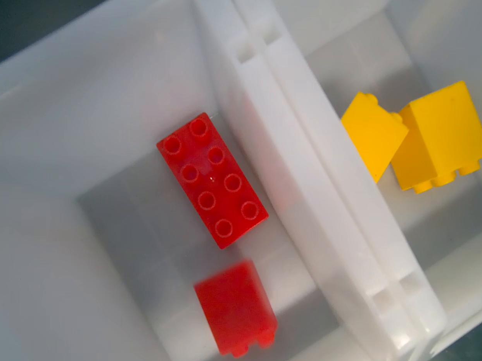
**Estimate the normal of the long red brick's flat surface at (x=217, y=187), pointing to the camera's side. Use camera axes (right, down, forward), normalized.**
(-0.07, -0.15, -0.99)

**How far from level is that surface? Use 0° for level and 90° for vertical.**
1 deg.

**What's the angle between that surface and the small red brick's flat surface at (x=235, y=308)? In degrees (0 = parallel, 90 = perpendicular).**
6 deg.

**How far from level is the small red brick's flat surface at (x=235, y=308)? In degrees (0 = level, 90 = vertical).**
5 deg.

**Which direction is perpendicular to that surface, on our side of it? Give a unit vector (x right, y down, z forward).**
(-0.08, -0.24, -0.97)

